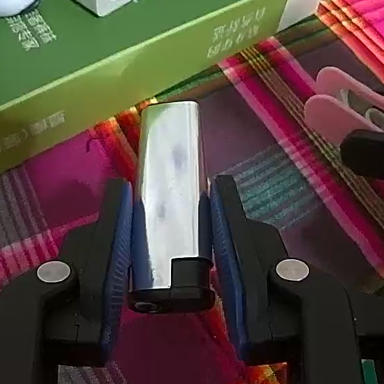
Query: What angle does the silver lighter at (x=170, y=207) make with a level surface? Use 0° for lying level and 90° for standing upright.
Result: 8°
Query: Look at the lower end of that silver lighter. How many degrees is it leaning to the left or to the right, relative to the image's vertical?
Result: 2° right
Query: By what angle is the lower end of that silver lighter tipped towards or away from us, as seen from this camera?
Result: 34° towards
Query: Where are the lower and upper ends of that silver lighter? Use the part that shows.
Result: (x=174, y=313) and (x=165, y=101)
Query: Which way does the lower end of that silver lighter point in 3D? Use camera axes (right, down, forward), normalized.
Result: x=0.07, y=0.83, z=-0.55
